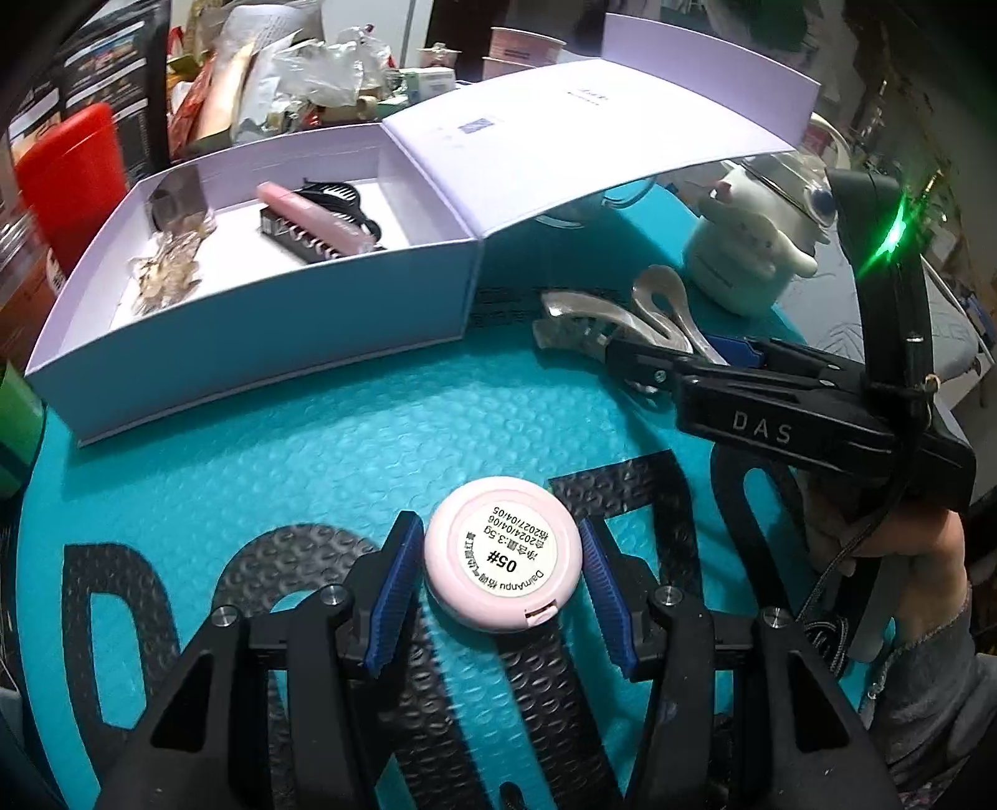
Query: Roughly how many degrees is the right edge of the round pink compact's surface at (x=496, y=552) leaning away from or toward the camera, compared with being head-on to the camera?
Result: Away from the camera by 10 degrees
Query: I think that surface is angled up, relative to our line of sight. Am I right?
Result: Yes
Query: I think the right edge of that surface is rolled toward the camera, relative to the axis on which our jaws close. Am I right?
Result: No
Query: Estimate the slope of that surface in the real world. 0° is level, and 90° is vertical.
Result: 2 degrees
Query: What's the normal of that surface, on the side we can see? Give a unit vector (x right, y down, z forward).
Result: (0.17, -0.60, -0.78)
